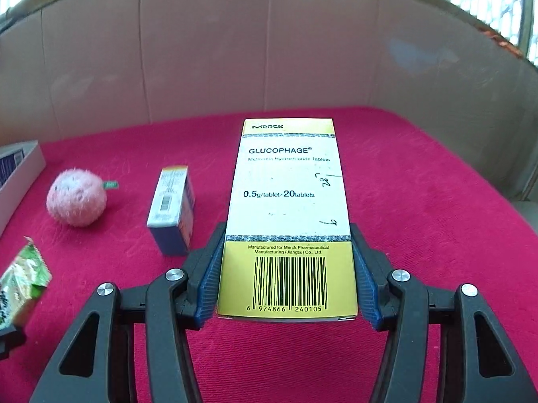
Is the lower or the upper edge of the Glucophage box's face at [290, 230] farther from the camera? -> Upper.
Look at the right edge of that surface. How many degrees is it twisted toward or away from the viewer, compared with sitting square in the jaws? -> 0 degrees.
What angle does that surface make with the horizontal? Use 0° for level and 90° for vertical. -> 16 degrees.
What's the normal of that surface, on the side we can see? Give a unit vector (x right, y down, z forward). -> [-0.05, -0.51, -0.86]
